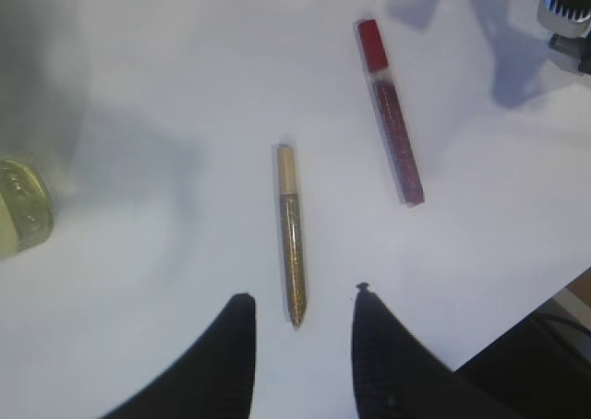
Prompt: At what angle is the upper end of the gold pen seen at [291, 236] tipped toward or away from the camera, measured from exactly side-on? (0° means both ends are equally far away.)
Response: 12° toward the camera

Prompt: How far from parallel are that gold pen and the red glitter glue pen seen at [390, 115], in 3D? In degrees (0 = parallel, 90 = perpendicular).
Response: 13°

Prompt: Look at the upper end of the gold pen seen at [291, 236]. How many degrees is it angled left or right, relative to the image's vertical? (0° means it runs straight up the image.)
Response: 5° left

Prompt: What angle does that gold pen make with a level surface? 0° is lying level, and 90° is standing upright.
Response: 0°

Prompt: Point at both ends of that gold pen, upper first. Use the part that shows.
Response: [284, 145] and [299, 329]

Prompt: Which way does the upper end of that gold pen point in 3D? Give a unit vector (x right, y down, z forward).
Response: (-0.08, -0.99, -0.14)

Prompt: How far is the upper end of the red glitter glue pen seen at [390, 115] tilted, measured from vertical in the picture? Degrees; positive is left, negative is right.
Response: 15

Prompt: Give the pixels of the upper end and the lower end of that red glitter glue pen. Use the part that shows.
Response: [365, 20] and [415, 205]

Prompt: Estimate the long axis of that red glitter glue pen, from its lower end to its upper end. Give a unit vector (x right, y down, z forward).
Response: (-0.29, -0.95, -0.13)

